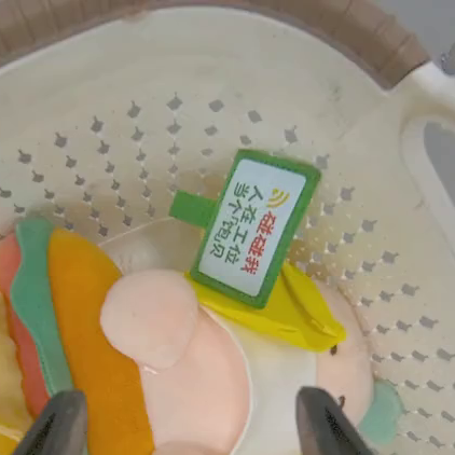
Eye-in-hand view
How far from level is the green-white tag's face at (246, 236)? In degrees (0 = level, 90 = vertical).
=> 42 deg.
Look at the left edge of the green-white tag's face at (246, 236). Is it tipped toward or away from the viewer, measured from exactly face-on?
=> Away.
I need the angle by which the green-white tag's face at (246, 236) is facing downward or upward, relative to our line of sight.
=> 13 deg up.
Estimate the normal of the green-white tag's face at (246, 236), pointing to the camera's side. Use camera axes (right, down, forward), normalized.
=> (-0.58, -0.19, -0.79)
